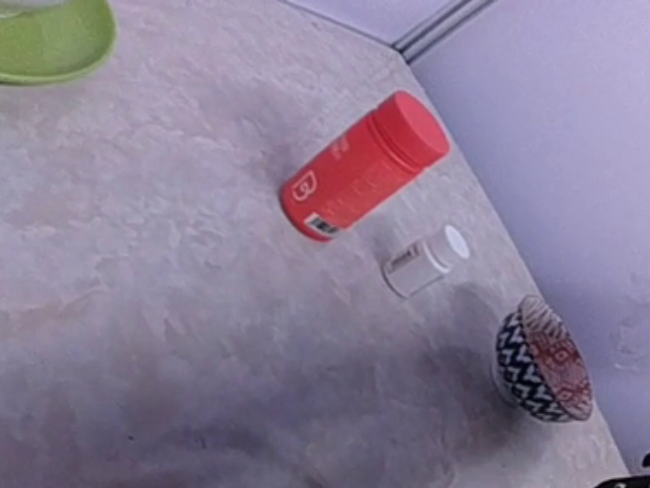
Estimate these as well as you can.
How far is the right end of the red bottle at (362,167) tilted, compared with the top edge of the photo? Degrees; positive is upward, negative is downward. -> 38
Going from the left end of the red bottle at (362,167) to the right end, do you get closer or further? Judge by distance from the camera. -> closer
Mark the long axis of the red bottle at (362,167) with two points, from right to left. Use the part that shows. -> (432,114) and (293,223)
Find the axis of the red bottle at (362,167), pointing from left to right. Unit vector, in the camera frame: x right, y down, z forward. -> [0.67, -0.53, -0.51]
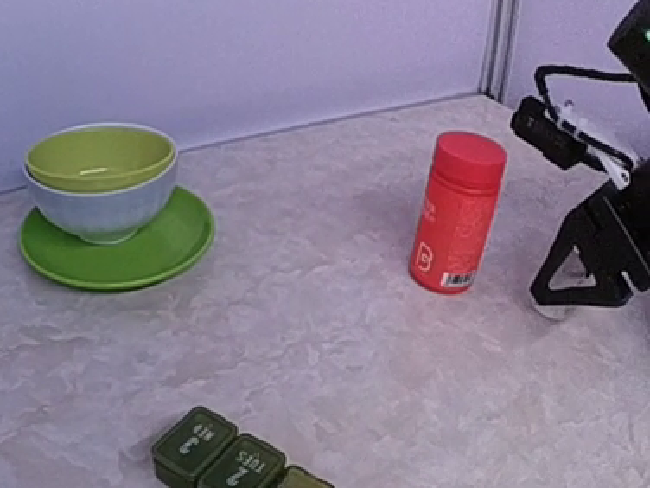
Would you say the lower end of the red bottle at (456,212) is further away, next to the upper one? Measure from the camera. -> yep
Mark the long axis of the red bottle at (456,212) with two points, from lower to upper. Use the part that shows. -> (437,291) and (471,133)
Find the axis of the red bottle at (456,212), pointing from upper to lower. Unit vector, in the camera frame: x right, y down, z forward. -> [-0.11, 0.85, 0.52]
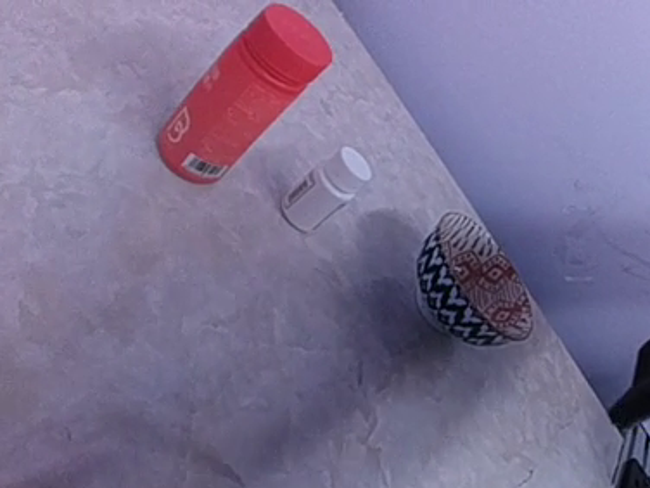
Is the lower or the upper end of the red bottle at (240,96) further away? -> the lower end
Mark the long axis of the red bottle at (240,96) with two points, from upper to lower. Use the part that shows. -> (310,23) and (175,174)
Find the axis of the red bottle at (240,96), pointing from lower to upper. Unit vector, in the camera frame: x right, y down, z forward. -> [0.64, -0.57, -0.52]
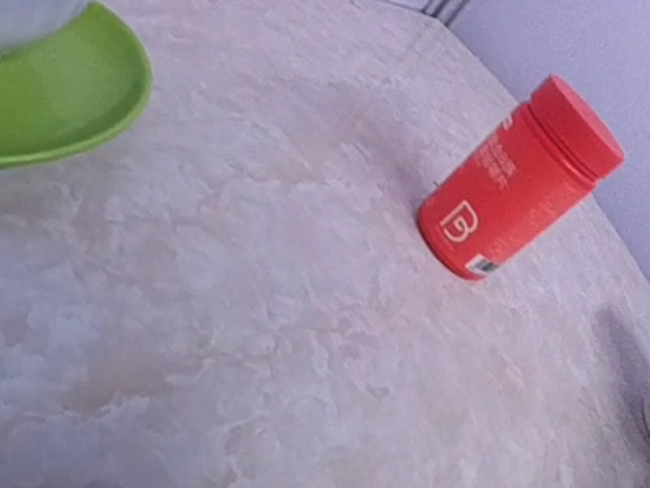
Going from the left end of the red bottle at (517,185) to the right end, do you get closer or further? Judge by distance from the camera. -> closer
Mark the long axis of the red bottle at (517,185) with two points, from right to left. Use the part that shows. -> (592,109) and (439,259)
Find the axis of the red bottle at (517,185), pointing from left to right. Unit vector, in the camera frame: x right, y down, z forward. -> [0.54, -0.62, -0.56]
